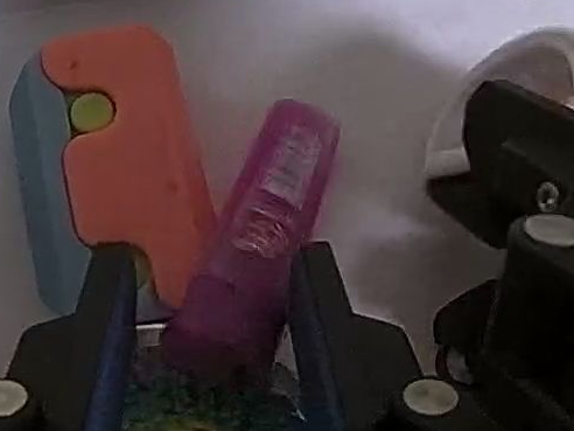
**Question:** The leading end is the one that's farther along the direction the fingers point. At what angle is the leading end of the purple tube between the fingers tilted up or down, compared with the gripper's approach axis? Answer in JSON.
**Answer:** {"direction": "up", "degrees": 24}

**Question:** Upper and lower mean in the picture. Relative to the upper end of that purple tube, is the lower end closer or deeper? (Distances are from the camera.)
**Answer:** closer

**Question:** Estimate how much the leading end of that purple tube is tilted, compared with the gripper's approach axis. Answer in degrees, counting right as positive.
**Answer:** 22

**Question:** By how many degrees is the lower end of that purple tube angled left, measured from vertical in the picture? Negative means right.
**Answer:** 21

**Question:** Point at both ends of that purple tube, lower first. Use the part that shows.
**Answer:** column 203, row 379 and column 311, row 105

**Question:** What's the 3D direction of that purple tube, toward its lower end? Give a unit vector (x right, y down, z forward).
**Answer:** [-0.26, 0.72, -0.64]

